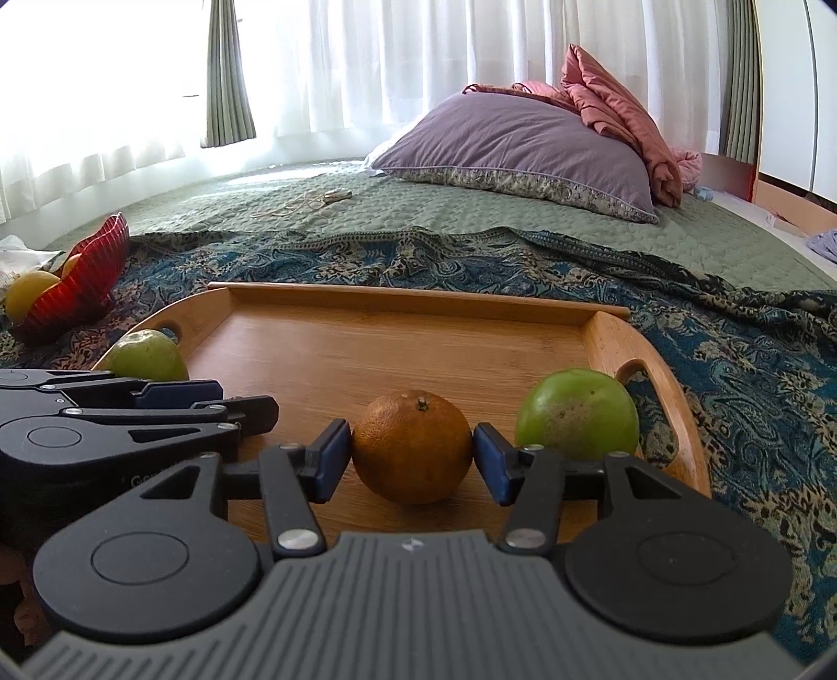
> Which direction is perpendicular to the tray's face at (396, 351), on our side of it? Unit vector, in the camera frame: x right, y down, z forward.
x=-0.02, y=-0.83, z=-0.55
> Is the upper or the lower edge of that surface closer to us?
Lower
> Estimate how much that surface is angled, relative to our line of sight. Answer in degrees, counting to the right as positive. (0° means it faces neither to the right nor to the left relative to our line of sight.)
-5
